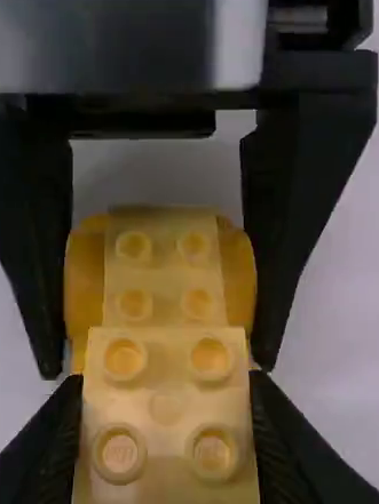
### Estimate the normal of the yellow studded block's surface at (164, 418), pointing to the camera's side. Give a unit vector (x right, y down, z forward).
(0.07, -0.46, -0.89)

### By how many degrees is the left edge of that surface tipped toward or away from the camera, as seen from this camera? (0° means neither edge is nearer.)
Toward by 1°.

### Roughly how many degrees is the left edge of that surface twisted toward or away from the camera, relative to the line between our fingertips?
Toward by 3°.

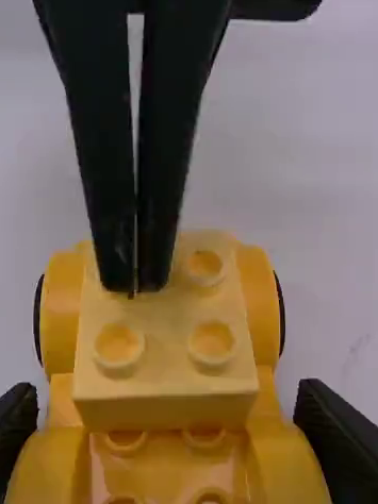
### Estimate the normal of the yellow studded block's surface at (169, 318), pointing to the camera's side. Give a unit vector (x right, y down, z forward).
(0.04, -0.58, -0.81)

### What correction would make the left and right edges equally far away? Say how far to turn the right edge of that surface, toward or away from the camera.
0°.

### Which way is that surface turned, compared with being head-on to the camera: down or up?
Up.

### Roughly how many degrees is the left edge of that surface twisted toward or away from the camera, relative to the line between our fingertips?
Toward by 1°.

